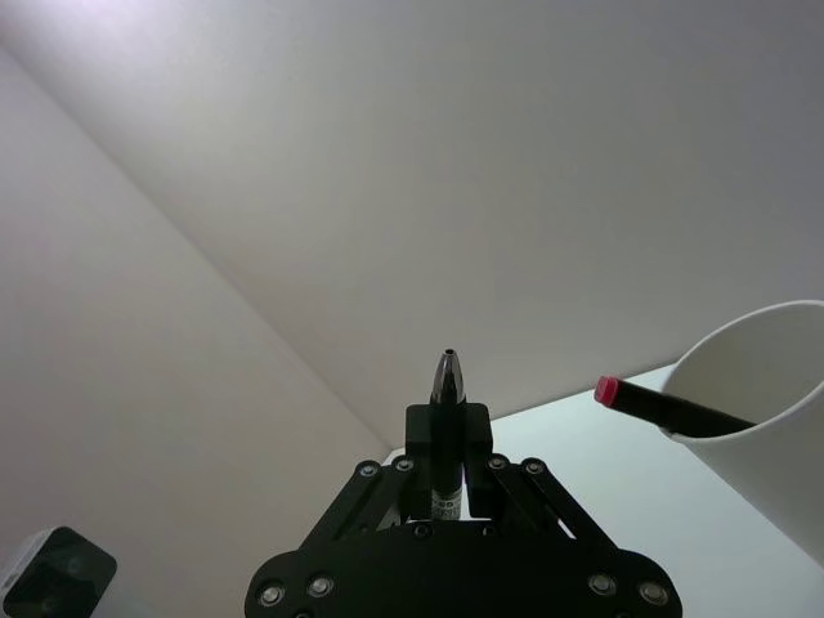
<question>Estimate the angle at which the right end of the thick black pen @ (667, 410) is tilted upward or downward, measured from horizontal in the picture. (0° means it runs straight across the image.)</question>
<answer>16 deg down</answer>
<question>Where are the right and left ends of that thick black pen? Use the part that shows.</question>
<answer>(750, 434) and (595, 390)</answer>
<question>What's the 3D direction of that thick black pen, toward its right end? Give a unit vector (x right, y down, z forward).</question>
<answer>(0.96, 0.27, -0.08)</answer>
